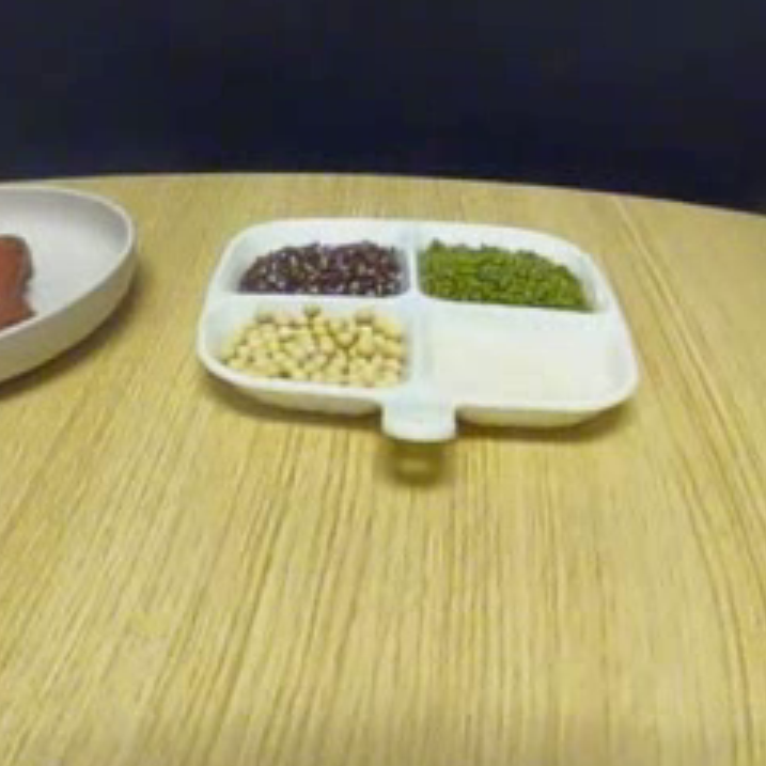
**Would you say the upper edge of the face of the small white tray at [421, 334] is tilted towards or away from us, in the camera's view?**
away from us

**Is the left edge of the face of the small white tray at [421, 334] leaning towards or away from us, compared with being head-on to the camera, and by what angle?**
away from us by 2 degrees

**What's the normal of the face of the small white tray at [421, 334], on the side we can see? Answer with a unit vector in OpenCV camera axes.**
[-0.03, -0.84, -0.54]

